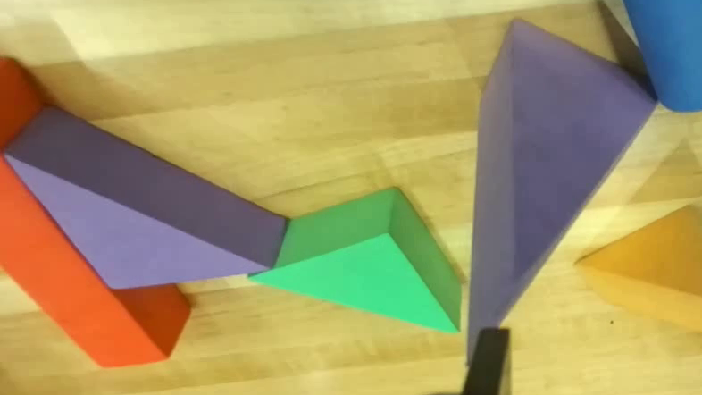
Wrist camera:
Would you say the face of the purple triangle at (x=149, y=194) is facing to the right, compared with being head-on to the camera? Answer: yes
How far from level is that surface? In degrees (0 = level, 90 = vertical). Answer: 88 degrees
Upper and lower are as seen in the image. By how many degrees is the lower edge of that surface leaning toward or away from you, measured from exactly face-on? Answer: toward me by 42 degrees
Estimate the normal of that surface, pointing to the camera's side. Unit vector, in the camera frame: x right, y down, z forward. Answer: [0.46, -0.64, -0.62]
